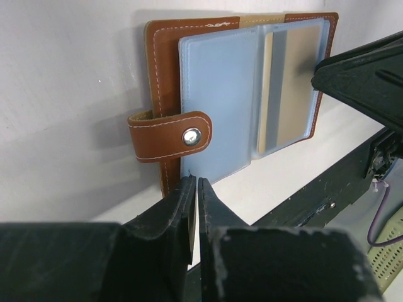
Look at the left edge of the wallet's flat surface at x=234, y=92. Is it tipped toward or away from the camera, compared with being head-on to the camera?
toward
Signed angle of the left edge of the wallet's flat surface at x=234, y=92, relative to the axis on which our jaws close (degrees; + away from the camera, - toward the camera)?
-41
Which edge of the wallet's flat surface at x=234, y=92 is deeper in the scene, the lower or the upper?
lower
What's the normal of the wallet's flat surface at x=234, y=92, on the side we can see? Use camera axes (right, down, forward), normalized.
x=0.63, y=0.39, z=-0.67
